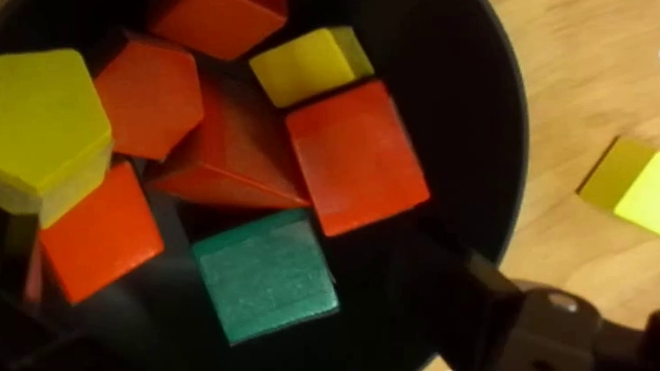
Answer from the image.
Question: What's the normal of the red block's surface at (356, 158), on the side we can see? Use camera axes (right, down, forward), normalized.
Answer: (0.08, 0.10, -0.99)

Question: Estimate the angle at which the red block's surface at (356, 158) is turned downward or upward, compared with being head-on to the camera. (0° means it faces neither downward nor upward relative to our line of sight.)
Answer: Downward by 3°.

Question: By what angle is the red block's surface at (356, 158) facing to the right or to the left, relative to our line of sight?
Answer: To the right by 6°.

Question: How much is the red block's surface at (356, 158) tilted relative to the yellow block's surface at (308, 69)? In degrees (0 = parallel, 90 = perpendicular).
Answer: 35°.

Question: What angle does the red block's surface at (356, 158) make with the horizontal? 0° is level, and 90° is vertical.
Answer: 28°.

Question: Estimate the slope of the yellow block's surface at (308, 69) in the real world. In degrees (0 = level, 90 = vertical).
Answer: 37°.

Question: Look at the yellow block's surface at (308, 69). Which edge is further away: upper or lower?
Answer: The lower edge.

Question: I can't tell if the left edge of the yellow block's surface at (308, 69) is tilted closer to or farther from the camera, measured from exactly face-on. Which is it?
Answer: Farther from the camera.

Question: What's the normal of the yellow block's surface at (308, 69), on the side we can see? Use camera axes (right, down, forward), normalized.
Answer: (-0.17, 0.60, -0.78)

